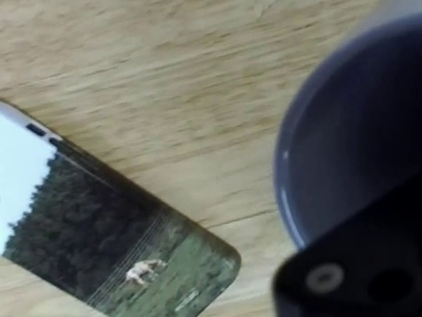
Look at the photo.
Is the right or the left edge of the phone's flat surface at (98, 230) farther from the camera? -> left
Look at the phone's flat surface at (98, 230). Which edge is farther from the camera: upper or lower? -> lower
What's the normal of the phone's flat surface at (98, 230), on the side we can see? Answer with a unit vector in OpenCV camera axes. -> [-0.33, 0.52, -0.79]
